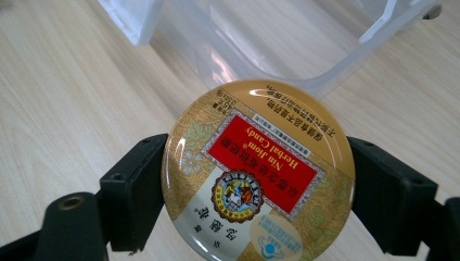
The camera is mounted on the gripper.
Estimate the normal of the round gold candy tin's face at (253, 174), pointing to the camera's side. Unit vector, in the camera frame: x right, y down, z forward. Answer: x=-0.05, y=-0.19, z=-0.98
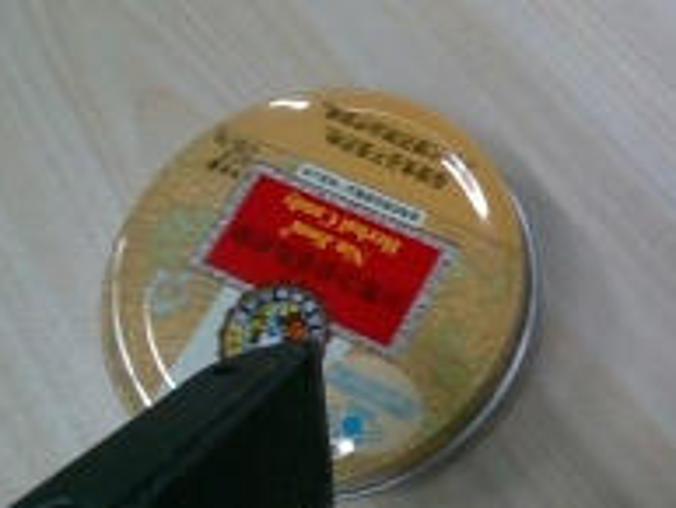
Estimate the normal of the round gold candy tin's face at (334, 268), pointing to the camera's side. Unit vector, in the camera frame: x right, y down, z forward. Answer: x=-0.36, y=-0.38, z=-0.86
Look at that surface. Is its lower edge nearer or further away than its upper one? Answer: Nearer
